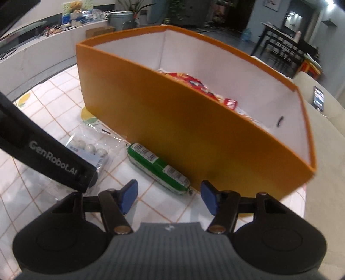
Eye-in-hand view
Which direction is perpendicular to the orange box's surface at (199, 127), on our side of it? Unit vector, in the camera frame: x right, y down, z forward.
[-0.54, 0.56, -0.63]

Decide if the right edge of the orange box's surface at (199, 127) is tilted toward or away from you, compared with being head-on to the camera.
toward me

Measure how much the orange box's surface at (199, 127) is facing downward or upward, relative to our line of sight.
downward by 34°

